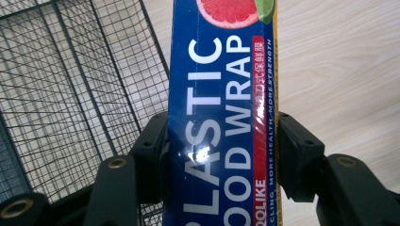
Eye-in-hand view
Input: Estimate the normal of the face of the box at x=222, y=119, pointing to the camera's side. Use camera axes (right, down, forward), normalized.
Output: x=-0.16, y=-0.14, z=-0.98
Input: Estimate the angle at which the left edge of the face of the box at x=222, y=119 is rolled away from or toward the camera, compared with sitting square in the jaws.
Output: 9 deg away from the camera
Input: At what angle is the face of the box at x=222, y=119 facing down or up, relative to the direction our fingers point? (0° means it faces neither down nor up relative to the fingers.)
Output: 25 deg up
